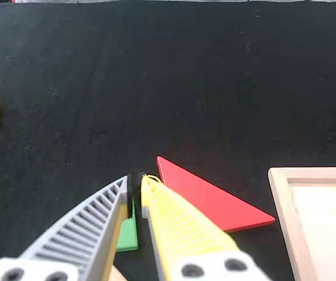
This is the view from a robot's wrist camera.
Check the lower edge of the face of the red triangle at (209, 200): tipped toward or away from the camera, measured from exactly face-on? toward the camera
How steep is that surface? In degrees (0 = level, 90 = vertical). 2°
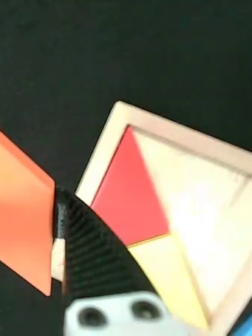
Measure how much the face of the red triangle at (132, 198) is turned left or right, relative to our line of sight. 8° right
